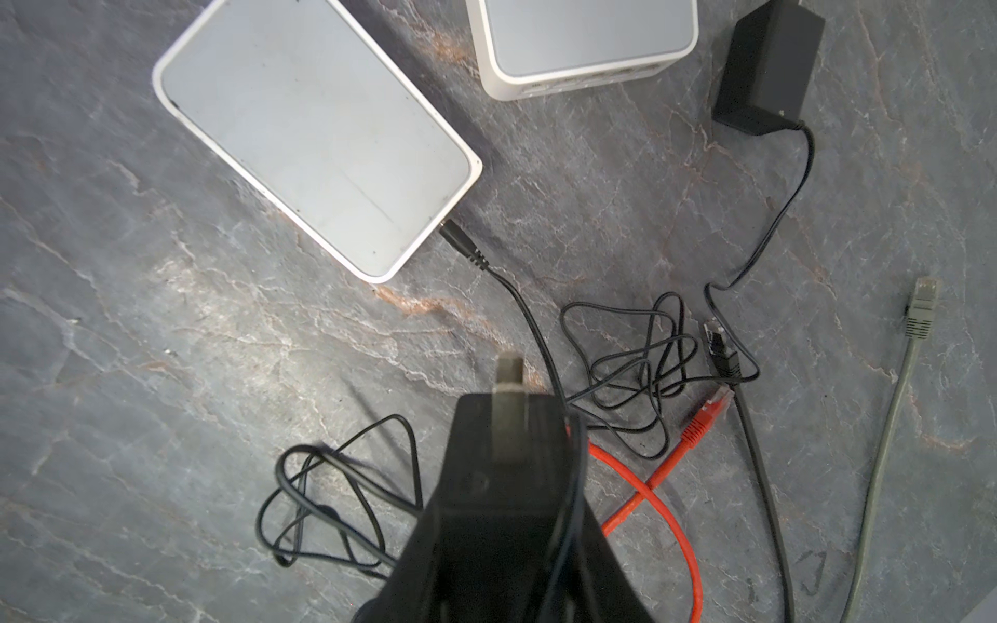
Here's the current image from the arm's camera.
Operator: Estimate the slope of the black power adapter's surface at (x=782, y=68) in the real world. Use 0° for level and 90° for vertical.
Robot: 2°
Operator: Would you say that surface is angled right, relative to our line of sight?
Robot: yep
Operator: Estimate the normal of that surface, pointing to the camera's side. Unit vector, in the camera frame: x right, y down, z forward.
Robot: [0.20, 0.20, -0.96]
